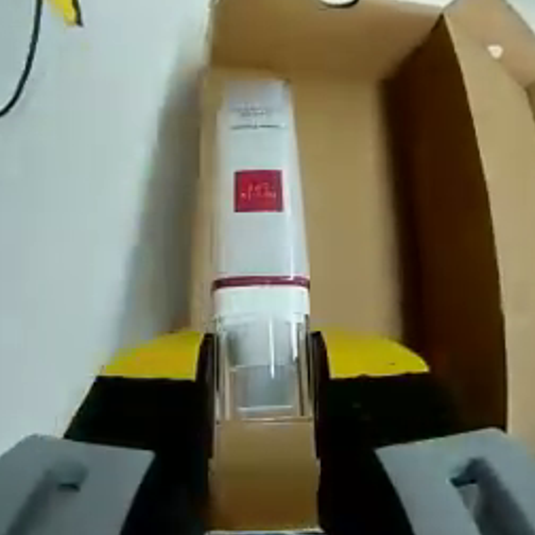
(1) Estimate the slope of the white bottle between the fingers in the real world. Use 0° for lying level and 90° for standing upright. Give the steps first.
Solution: Ends: upper [254, 79]; lower [266, 418]
Axis, lower to upper (right, down, forward): x=-0.04, y=-0.94, z=0.33
Up: x=0.15, y=-0.18, z=-0.97
Result: 9°
